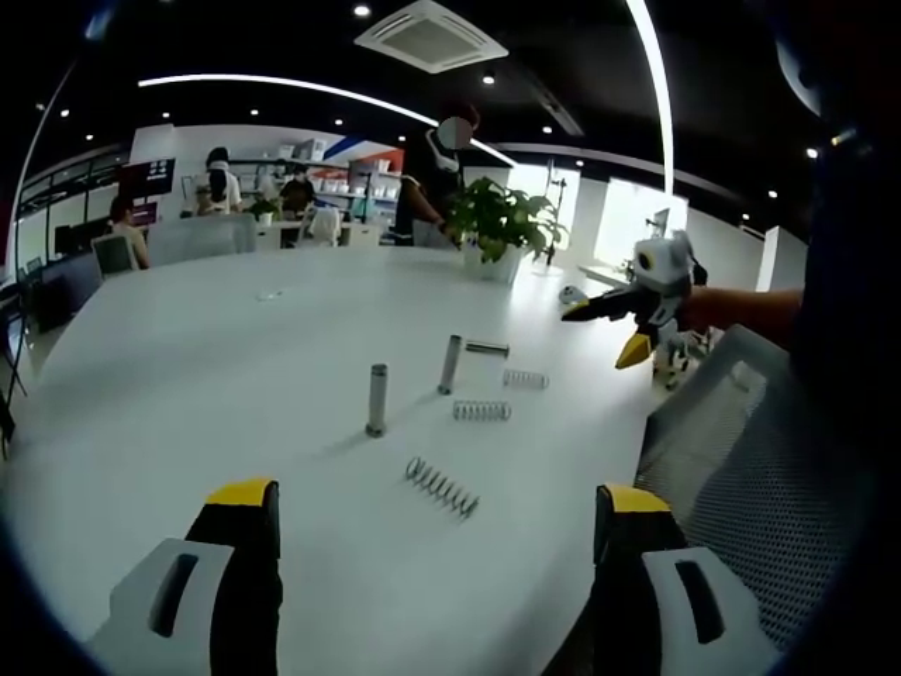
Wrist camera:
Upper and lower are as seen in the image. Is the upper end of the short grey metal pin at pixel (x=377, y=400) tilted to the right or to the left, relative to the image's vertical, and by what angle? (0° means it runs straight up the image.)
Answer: 3° to the right.
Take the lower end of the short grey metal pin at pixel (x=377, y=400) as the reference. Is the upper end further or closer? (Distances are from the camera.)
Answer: Closer.
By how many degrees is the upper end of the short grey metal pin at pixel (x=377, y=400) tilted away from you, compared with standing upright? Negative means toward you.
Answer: -2
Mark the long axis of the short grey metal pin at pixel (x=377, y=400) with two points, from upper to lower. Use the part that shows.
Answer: (x=380, y=363) and (x=375, y=437)
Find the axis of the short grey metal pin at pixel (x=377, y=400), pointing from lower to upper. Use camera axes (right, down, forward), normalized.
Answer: x=0.18, y=-0.90, z=-0.41
